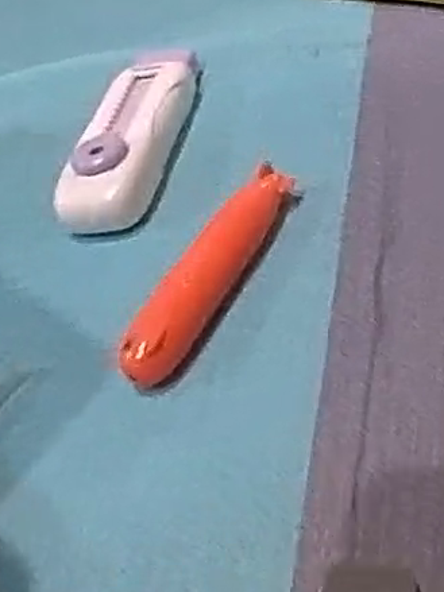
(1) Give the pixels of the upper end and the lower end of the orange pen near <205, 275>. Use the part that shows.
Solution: <282, 172> and <131, 381>
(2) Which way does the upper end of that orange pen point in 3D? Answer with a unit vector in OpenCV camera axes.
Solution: x=0.48, y=-0.70, z=0.53
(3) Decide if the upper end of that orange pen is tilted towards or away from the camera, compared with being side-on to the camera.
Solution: away
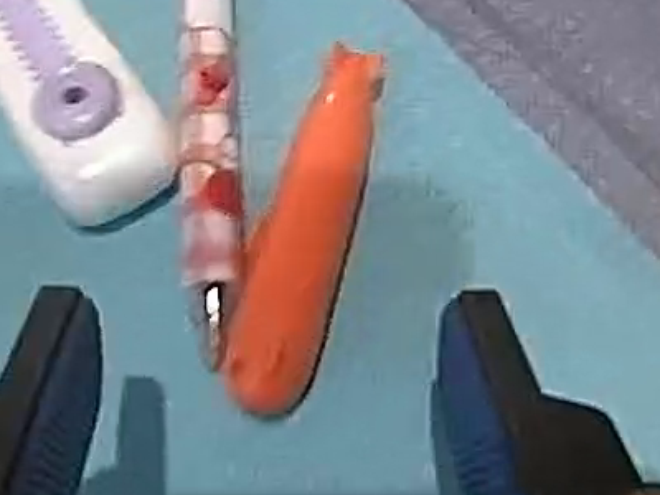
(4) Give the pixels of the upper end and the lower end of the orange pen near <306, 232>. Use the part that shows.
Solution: <363, 49> and <248, 414>
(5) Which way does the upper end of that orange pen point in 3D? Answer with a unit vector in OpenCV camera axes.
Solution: x=0.26, y=-0.86, z=0.43
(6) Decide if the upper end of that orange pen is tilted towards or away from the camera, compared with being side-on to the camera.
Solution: away
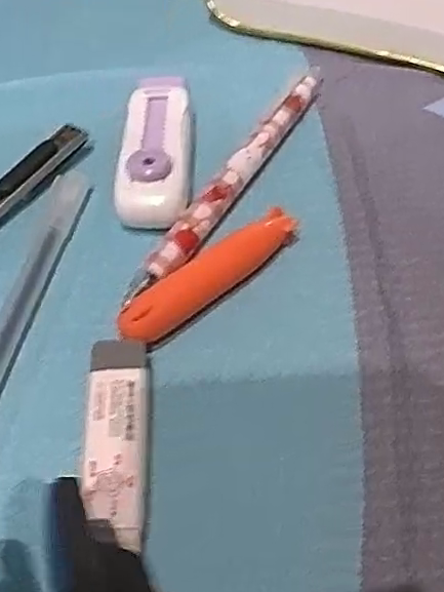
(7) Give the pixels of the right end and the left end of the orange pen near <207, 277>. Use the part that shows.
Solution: <292, 218> and <121, 336>
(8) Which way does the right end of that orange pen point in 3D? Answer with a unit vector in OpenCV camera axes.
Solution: x=0.75, y=-0.52, z=0.41
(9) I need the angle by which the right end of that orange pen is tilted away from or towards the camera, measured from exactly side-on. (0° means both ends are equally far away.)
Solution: 25° away
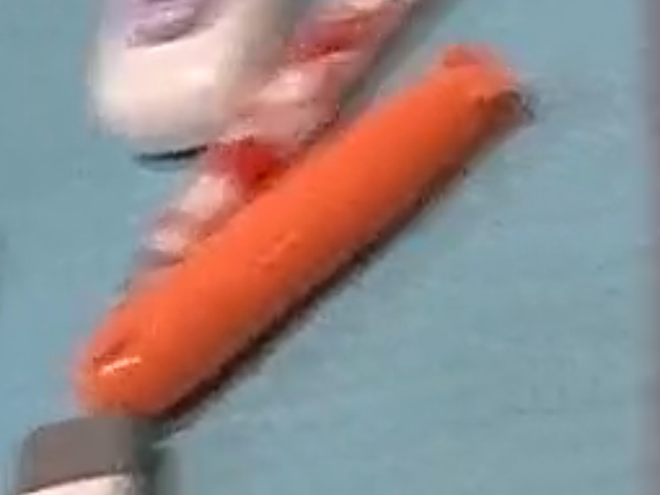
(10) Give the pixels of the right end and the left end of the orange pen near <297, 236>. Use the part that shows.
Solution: <508, 68> and <88, 408>
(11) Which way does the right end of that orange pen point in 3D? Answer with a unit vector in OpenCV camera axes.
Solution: x=0.76, y=-0.62, z=0.19
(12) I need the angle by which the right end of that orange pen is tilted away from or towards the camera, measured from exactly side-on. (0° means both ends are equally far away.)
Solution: 11° away
